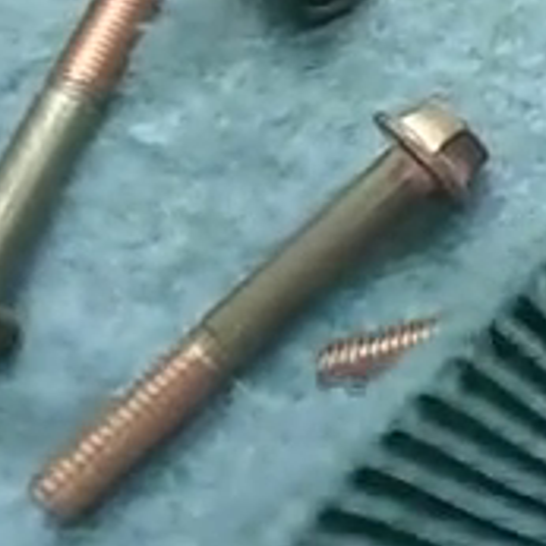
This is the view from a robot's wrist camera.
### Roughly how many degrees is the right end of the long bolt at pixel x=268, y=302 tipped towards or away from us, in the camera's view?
5° towards

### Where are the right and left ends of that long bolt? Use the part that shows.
x=463, y=122 and x=44, y=509

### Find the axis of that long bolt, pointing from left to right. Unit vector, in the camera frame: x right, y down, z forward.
x=0.72, y=-0.69, z=-0.06

